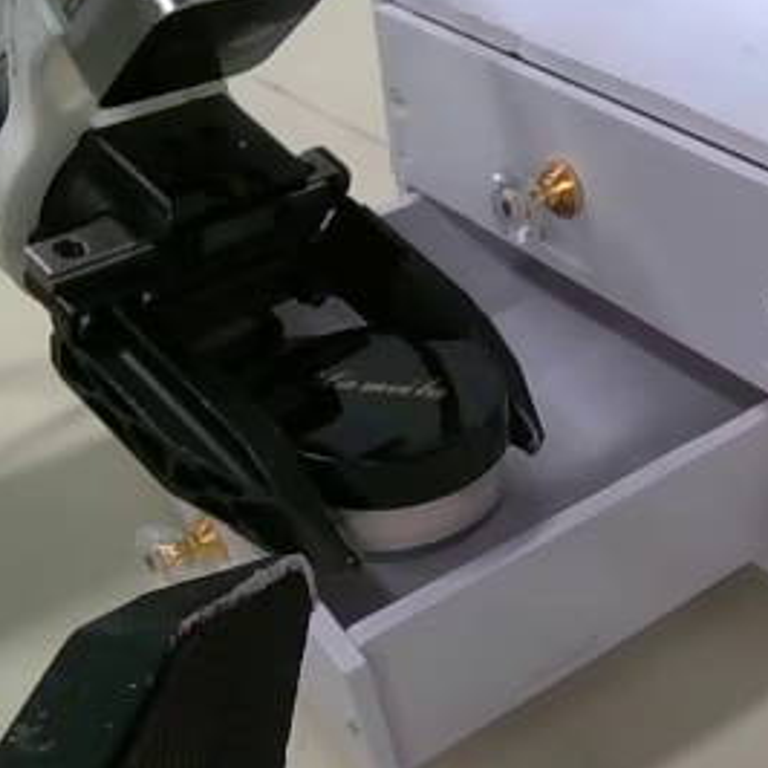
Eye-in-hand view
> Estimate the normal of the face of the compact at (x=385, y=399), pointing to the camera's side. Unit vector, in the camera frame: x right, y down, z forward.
x=-0.09, y=-0.72, z=-0.69
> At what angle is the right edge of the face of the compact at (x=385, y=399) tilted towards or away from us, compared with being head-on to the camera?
Towards by 7 degrees
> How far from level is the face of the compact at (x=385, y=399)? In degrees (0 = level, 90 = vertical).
6 degrees
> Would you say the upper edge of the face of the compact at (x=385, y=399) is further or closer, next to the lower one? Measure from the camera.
Further
